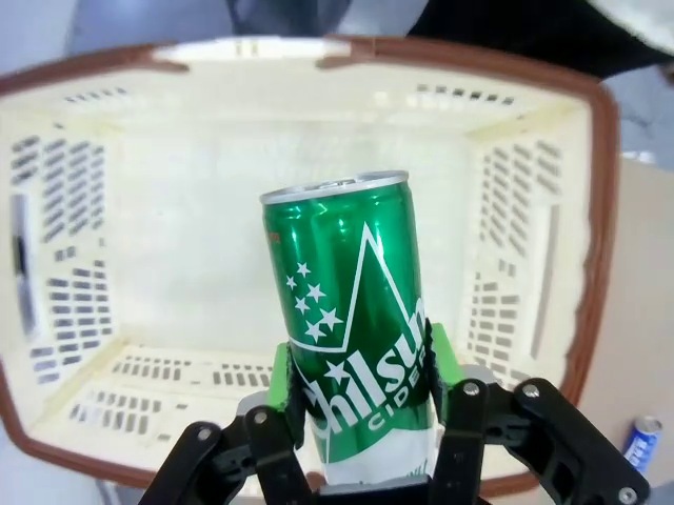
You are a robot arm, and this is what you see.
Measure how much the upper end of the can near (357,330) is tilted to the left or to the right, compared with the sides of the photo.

To the left by 9°.

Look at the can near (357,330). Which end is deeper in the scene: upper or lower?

The lower end.

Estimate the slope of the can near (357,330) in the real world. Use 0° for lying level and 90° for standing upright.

2°.

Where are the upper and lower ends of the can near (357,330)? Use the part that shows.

(334,178) and (380,482)

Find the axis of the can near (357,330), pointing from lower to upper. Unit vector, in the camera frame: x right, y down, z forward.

[-0.15, -0.97, -0.21]

